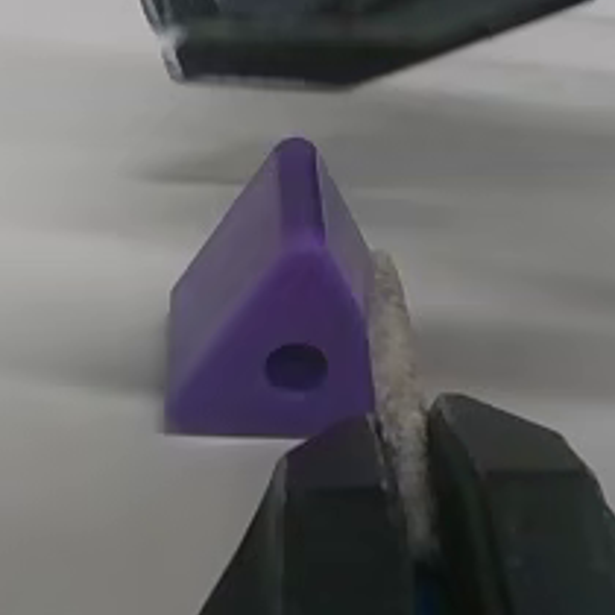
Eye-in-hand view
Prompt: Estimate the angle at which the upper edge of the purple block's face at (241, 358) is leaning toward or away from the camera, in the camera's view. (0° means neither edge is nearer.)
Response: toward the camera by 35°

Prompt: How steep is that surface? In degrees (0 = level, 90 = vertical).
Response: 89°

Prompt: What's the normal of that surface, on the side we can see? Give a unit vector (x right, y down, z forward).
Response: x=-0.06, y=0.54, z=-0.84

